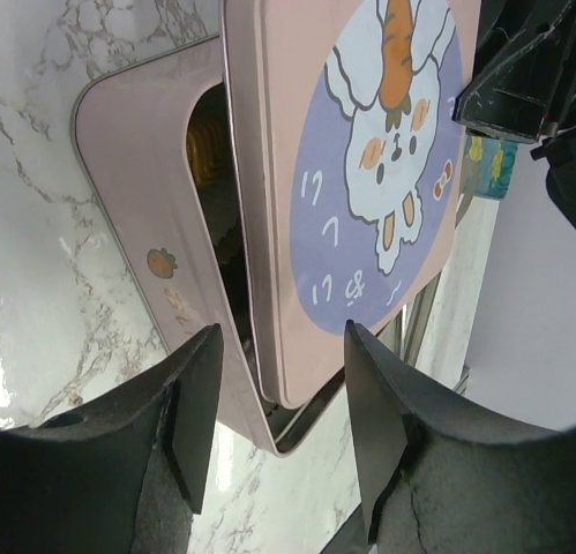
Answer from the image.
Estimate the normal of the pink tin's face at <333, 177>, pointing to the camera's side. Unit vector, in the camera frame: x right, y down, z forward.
(0.78, 0.29, -0.56)

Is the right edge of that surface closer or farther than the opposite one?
farther

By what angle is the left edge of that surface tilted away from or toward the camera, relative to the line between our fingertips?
51 deg toward

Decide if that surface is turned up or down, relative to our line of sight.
down

